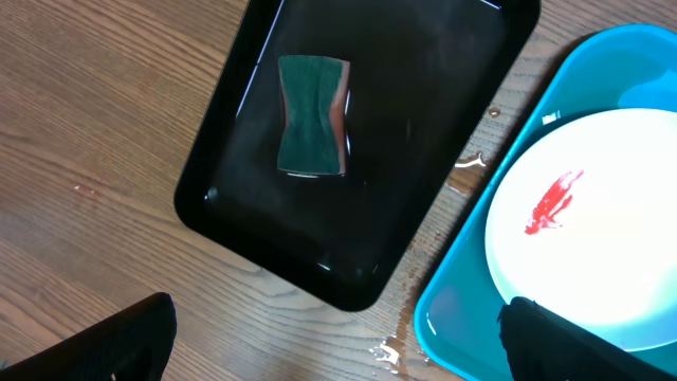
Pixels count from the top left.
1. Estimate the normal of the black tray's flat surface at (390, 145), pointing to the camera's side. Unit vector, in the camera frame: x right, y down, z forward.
(-0.14, 0.16, -0.98)
